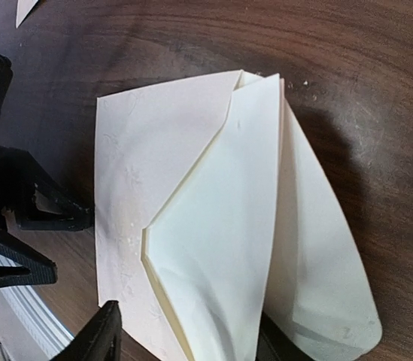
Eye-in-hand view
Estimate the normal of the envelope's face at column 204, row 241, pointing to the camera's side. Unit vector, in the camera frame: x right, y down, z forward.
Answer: [-0.63, 0.07, -0.77]
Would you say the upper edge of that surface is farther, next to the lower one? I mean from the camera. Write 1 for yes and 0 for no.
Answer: 0
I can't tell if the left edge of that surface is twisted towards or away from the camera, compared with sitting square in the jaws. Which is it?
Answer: Away
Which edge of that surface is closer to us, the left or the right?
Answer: Right
